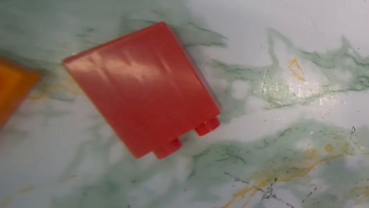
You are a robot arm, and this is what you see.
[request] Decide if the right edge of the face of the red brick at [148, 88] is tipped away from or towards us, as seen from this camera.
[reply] Towards.
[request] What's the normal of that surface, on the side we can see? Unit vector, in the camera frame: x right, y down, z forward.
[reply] x=-0.21, y=0.12, z=-0.97
